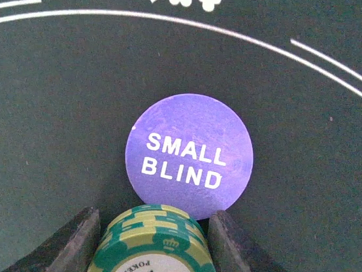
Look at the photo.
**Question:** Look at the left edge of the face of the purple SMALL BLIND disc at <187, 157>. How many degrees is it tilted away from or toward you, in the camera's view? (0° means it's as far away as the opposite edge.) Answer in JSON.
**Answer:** {"direction": "toward", "degrees": 6}

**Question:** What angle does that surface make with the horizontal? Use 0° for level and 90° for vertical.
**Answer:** 1 degree

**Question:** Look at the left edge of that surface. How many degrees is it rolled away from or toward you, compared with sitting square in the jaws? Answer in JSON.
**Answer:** {"direction": "away", "degrees": 1}

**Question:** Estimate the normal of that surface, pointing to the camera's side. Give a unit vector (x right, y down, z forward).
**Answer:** x=0.08, y=-0.01, z=-1.00

